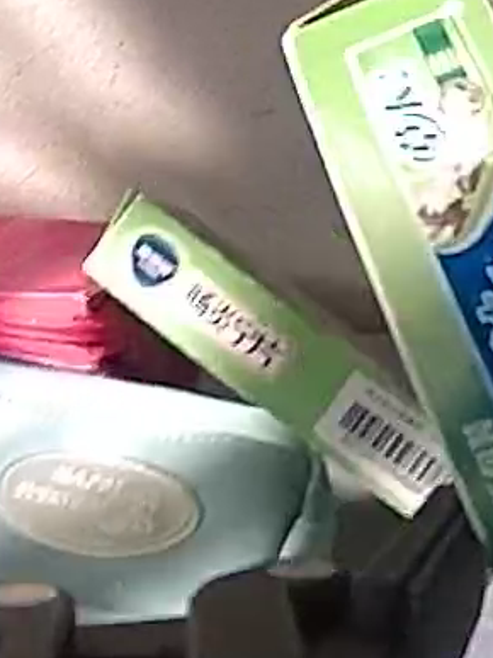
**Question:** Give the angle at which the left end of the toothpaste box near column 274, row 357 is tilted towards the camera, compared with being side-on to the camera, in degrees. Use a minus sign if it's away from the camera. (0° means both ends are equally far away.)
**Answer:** -7

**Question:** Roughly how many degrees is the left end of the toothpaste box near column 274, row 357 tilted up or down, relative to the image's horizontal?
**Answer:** up by 38 deg

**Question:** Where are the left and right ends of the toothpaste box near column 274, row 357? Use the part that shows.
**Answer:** column 107, row 223 and column 444, row 486

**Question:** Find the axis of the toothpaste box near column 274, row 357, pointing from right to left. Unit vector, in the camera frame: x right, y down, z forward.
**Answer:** x=-0.78, y=-0.60, z=0.15

